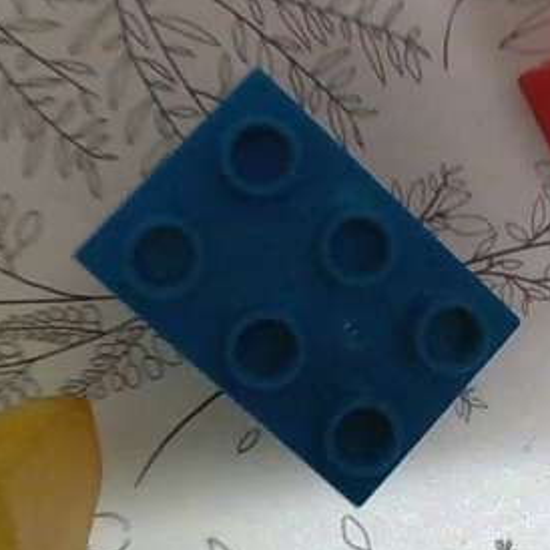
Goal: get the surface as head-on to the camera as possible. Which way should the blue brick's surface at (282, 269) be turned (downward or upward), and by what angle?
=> Turn it 9° up
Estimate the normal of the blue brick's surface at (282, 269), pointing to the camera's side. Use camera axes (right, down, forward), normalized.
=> [0.08, 0.16, -0.98]
